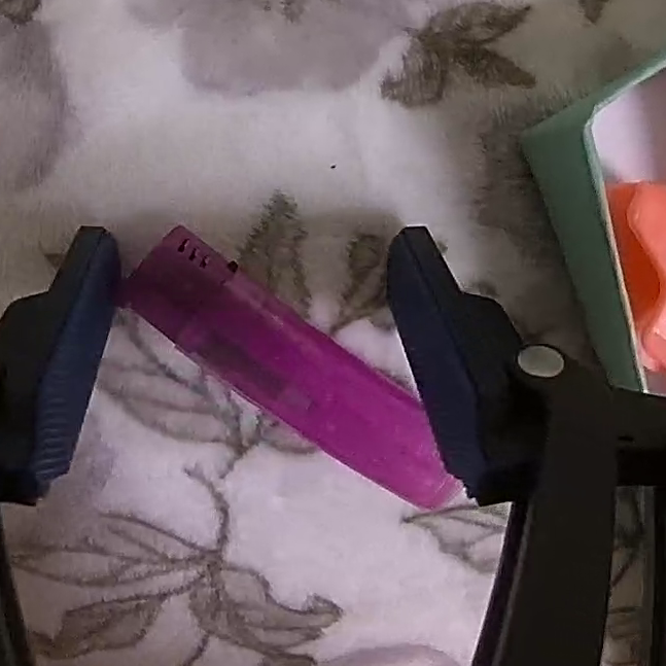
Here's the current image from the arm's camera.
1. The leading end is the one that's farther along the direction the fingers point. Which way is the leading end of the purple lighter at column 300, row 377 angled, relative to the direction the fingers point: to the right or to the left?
to the left
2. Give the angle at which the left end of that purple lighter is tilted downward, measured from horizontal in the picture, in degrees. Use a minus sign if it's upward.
-36
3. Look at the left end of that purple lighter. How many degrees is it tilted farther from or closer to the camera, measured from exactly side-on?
closer to the camera by 9°
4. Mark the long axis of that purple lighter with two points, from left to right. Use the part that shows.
column 145, row 256 and column 462, row 486
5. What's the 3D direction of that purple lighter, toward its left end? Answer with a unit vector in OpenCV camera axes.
x=-0.79, y=-0.60, z=-0.13
